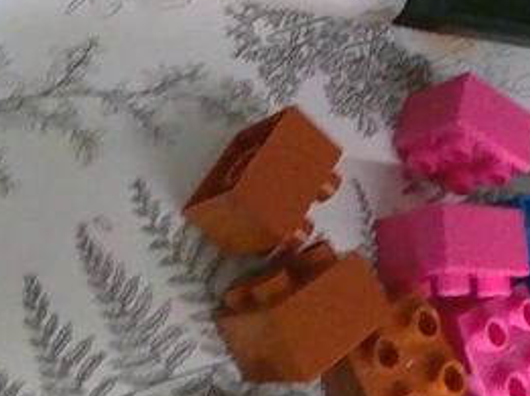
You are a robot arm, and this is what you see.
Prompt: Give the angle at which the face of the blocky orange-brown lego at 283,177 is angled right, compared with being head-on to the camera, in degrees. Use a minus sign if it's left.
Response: 31

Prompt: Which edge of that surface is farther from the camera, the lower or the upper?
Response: Upper

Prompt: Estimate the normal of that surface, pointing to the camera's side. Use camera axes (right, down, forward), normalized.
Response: [0.48, -0.19, -0.85]

